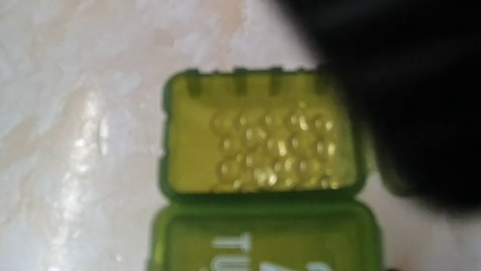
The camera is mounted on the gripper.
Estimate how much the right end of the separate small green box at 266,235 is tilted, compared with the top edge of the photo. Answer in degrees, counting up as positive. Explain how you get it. Ends: right 381,232; left 151,232
Result: 0
